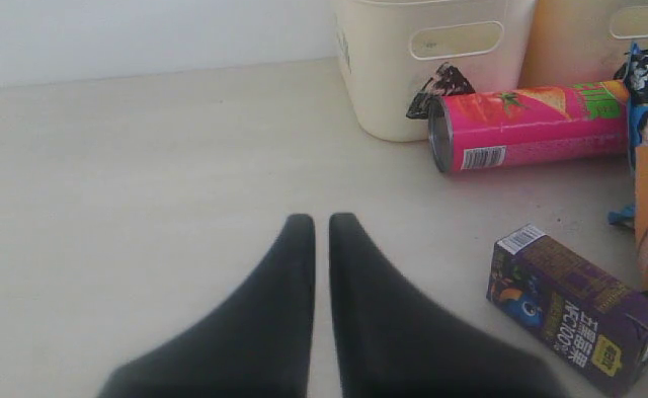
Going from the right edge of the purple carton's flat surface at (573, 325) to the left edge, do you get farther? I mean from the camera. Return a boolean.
true
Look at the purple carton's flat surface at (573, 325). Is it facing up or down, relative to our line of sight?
down
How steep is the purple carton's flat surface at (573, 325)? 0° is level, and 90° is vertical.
88 degrees
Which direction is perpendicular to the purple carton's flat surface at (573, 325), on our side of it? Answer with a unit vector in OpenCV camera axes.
[-0.83, 0.41, -0.38]
